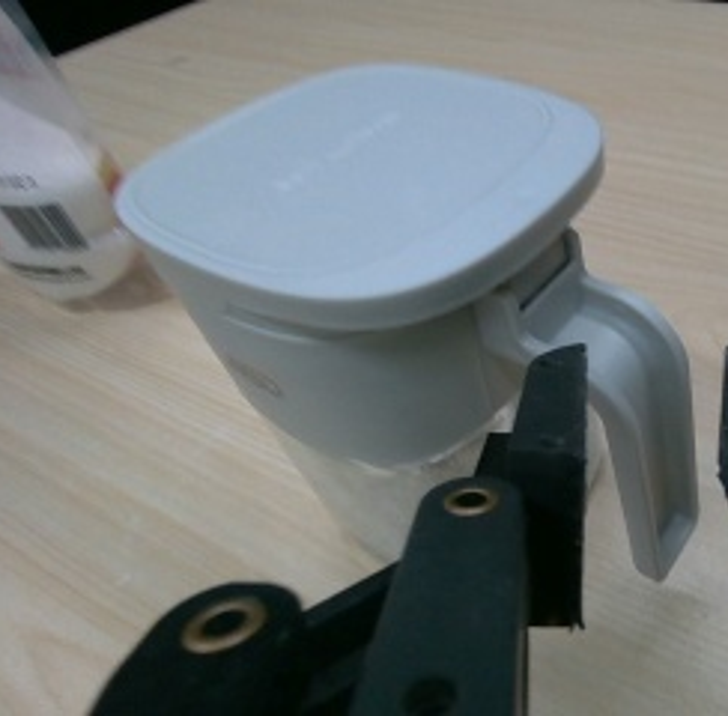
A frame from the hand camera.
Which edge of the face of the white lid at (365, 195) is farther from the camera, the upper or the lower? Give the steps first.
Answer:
Normal (right, down, forward): x=-0.29, y=-0.68, z=-0.67
Result: upper
